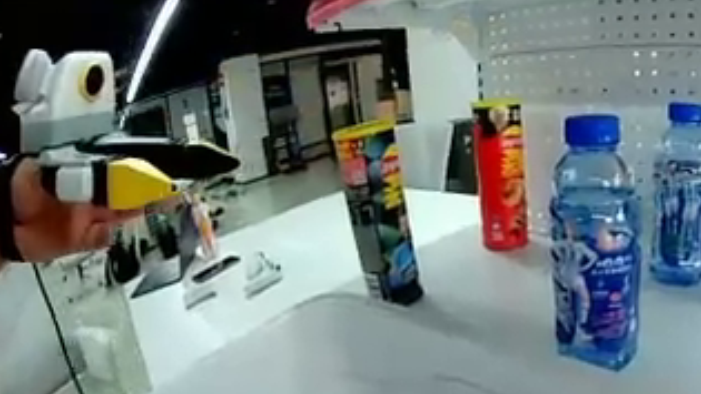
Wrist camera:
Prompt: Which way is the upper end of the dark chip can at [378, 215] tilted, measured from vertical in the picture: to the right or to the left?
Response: left

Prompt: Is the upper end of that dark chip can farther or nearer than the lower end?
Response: nearer

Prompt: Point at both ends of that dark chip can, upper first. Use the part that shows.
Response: [361, 123] and [399, 307]

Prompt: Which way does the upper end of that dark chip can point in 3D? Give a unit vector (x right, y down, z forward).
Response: [-0.22, -0.95, -0.20]

